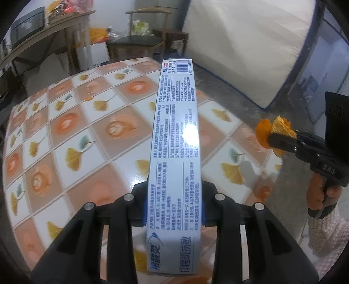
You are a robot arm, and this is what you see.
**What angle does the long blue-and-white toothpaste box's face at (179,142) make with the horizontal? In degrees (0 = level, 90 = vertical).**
12 degrees

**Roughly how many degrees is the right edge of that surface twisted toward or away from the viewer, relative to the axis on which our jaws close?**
1 degree toward

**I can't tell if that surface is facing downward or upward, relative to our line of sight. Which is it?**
Up

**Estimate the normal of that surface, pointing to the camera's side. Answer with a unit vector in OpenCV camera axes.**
x=0.00, y=-0.42, z=-0.91

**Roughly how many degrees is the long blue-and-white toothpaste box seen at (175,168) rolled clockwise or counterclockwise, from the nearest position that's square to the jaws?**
1 degree CW

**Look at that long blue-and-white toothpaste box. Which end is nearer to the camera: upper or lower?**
Lower

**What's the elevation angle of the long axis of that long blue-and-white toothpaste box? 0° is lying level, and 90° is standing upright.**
9 degrees

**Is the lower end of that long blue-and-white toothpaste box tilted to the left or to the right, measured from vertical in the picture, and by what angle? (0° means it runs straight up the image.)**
1 degree left

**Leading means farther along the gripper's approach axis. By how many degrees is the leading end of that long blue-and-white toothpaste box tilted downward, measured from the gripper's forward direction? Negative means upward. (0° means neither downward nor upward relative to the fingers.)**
-48

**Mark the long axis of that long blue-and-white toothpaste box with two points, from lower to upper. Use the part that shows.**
(174,275) and (176,58)

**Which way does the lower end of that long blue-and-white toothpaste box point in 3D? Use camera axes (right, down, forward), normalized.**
x=-0.01, y=0.90, z=-0.43

